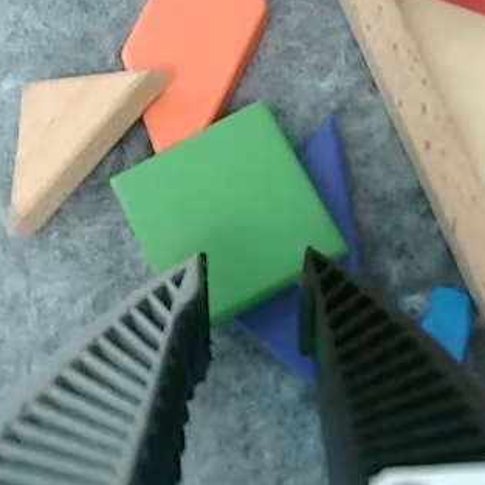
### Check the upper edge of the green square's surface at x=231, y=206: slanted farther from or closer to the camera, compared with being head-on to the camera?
Farther from the camera.

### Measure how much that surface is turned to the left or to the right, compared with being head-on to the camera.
To the left by 9 deg.

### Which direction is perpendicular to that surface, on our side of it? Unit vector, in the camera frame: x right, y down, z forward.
(-0.14, -0.13, -0.98)

